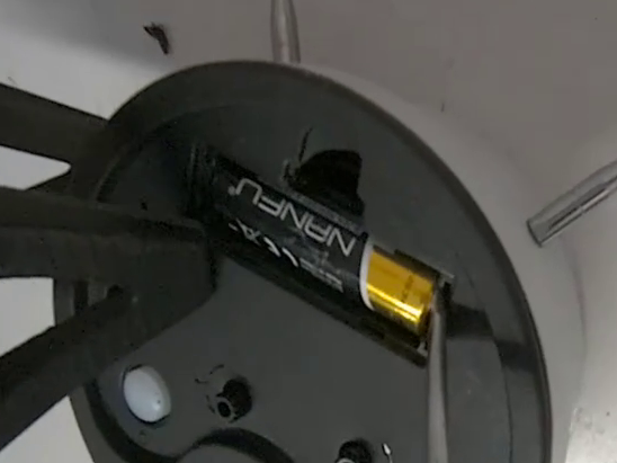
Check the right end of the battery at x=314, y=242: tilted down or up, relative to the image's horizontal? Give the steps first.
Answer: Ends: right x=435, y=310; left x=187, y=170
Result: Down
